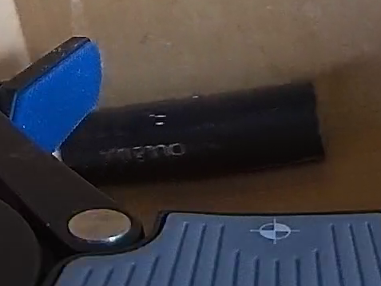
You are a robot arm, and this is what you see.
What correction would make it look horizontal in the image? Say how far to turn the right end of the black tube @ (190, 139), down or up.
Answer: Turn it down by 9 degrees.
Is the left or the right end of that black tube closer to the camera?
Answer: Right.
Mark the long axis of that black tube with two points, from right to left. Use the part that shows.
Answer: (319, 115) and (61, 155)
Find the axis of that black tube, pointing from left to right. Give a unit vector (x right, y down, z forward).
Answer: [0.97, -0.16, -0.20]
